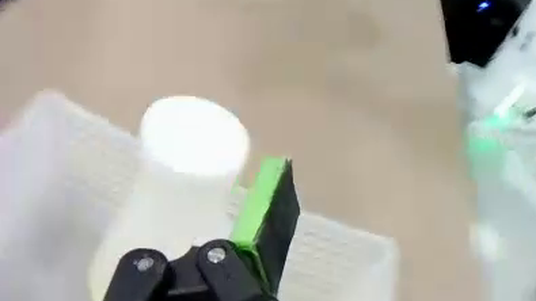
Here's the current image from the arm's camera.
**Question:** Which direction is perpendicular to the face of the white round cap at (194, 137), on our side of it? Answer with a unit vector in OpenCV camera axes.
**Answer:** (0.28, -0.71, -0.65)

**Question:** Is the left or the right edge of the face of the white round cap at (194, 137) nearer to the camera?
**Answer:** the left edge

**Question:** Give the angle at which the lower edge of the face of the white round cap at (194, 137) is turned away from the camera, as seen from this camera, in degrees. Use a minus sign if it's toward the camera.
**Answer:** -47

